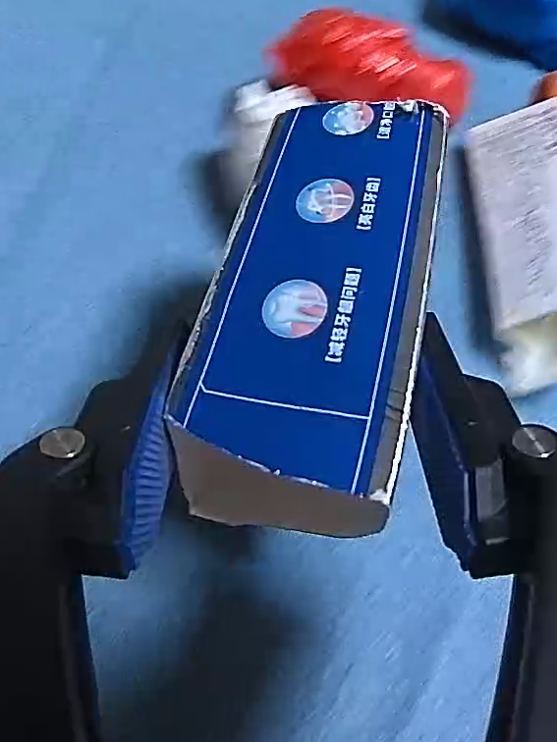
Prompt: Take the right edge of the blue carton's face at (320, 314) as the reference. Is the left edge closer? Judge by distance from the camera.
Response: No

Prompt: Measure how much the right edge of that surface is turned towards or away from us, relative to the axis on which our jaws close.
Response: 11 degrees towards

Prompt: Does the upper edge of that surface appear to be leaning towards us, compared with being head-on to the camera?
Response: No

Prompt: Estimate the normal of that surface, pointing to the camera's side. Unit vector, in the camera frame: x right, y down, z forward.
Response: (-0.18, -0.38, -0.91)

